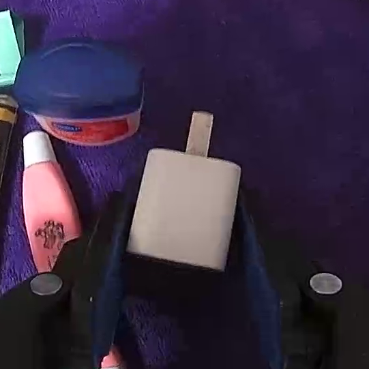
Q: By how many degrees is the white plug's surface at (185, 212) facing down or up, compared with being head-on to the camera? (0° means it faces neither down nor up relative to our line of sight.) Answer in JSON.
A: {"direction": "up", "degrees": 10}
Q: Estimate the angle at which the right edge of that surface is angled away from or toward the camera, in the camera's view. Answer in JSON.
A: {"direction": "away", "degrees": 1}
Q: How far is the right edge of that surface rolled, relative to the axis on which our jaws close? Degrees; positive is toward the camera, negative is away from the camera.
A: 0
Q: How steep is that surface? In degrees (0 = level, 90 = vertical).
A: 2 deg
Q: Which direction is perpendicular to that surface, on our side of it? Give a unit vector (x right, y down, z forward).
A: (0.01, -0.24, -0.97)
